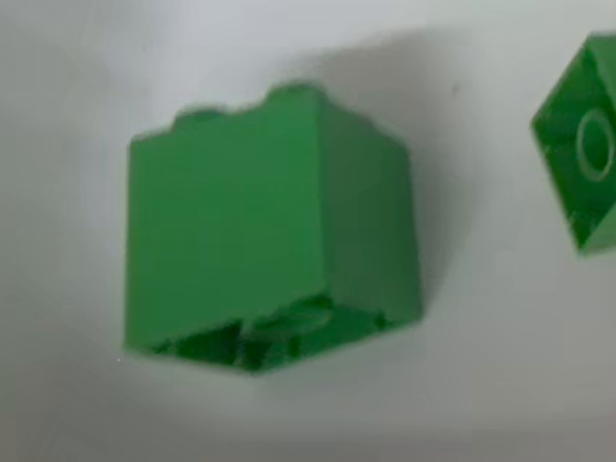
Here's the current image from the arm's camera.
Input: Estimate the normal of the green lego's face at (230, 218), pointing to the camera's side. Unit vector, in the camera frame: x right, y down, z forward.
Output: [-0.52, -0.26, -0.81]
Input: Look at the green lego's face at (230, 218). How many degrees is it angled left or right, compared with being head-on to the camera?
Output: Left by 35°
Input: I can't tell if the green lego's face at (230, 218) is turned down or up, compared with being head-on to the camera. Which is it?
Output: Up
